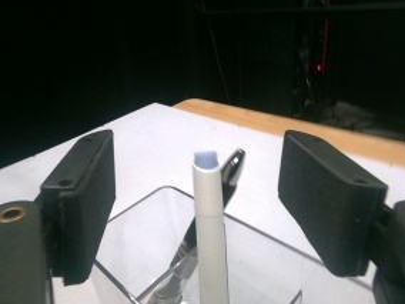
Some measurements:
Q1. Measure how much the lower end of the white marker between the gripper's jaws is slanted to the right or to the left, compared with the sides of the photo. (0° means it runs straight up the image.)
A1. 2 degrees to the right

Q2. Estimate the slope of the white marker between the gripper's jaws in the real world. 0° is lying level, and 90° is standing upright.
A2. 70 degrees

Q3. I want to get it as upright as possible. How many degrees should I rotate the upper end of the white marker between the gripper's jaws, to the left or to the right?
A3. turn it 2 degrees to the left

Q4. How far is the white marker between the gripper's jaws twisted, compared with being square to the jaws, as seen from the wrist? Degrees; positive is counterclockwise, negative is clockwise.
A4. 4

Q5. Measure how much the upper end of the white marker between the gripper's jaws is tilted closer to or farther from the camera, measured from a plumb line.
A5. 20 degrees farther from the camera

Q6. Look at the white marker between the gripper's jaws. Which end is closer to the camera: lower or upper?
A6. the upper end

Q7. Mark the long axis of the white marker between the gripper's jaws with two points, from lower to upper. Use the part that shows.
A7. (213, 303) and (207, 151)

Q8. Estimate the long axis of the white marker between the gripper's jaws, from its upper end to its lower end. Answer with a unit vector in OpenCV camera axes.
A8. [0.04, 0.98, 0.17]

